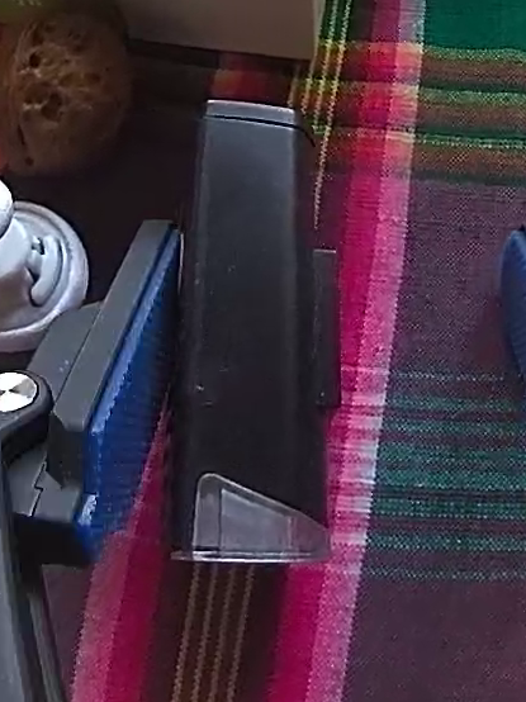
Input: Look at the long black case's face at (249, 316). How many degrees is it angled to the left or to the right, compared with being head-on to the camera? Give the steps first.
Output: Normal (right, down, forward): (-0.02, -0.29, -0.96)
Result: Left by 2 degrees
